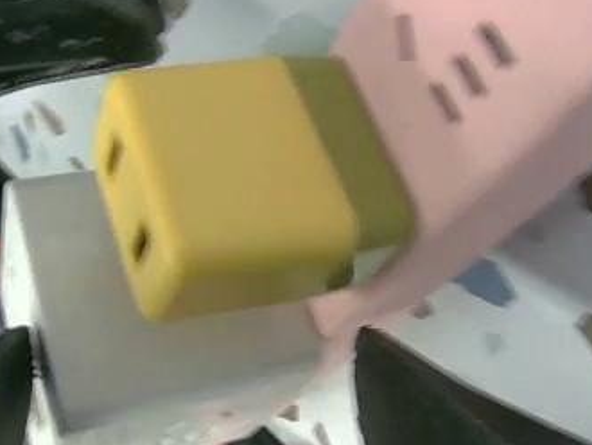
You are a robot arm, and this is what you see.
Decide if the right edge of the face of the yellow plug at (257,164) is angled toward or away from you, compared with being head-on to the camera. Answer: away
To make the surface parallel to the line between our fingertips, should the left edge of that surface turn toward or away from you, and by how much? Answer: turn it away from me by 11 deg
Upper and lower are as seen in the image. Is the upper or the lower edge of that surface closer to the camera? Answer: lower
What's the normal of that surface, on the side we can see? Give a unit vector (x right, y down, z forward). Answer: [0.30, -0.49, -0.82]
